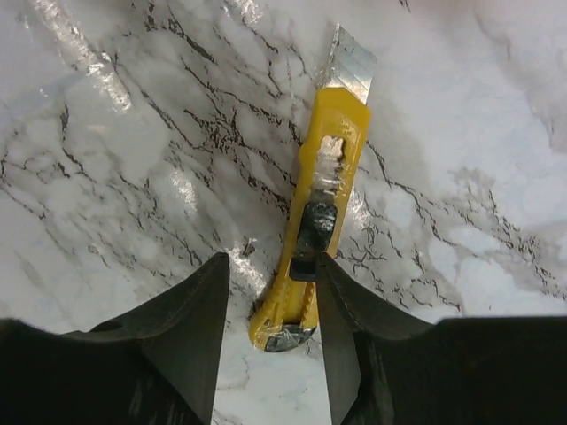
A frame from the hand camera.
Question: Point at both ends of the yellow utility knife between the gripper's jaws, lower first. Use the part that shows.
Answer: (276, 353) and (366, 32)

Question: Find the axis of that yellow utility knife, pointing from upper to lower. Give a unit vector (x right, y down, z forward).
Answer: (-0.23, 0.92, 0.33)

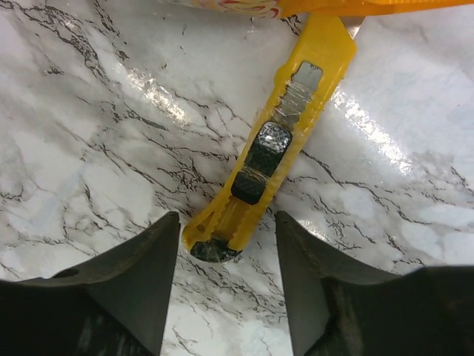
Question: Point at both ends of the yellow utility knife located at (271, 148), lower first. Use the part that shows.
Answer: (208, 264) and (341, 17)

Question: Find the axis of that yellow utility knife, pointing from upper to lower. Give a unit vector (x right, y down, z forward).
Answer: (-0.42, 0.83, 0.37)

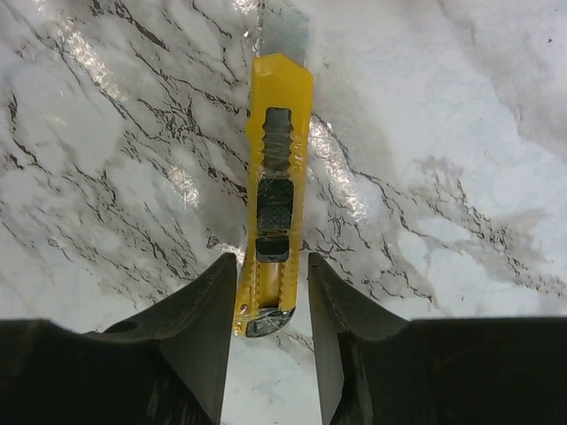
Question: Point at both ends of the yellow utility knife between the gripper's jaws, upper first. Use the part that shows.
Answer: (287, 1) and (268, 338)

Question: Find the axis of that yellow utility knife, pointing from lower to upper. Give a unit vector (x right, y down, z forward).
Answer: (0.06, -0.95, -0.29)

